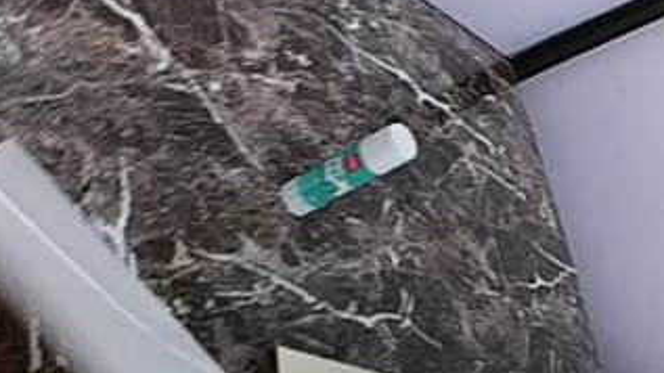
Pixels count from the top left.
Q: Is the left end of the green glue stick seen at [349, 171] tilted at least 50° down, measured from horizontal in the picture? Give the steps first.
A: Ends: left [285, 205]; right [413, 137]
Result: no
